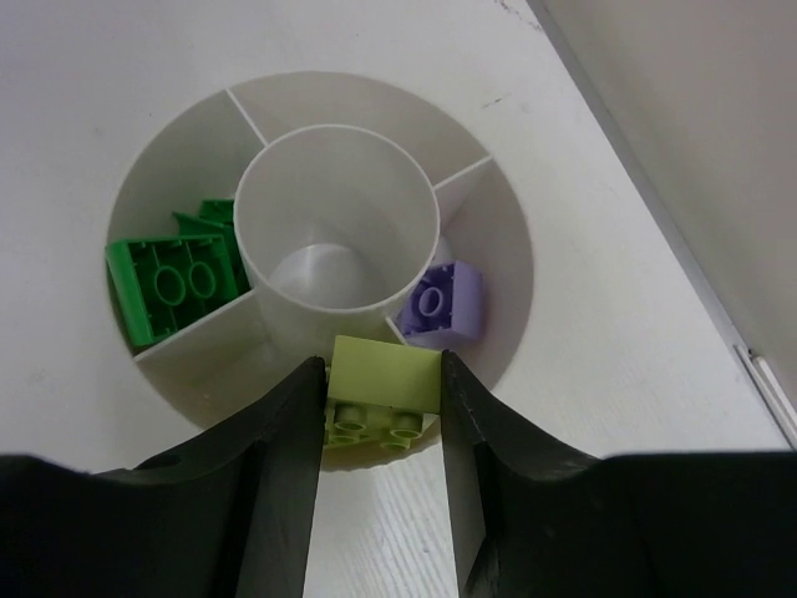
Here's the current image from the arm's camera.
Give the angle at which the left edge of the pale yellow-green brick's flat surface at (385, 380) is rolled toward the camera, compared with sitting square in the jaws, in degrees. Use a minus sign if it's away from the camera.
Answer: 6
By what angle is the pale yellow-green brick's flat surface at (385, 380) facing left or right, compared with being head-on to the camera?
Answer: 4° right
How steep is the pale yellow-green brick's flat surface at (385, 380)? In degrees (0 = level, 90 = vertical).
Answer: 5°
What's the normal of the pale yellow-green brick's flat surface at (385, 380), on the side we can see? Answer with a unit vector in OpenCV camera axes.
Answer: [0.09, -0.29, -0.95]
